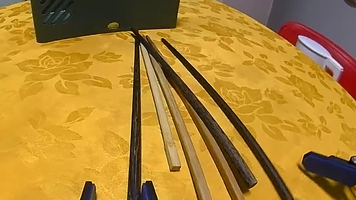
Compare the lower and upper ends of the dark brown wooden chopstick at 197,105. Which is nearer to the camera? Lower
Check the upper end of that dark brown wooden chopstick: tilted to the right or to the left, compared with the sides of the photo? Left
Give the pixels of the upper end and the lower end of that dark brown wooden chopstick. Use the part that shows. 133,30 and 252,187
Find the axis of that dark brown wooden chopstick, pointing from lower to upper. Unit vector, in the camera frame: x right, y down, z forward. (-0.44, -0.61, 0.66)
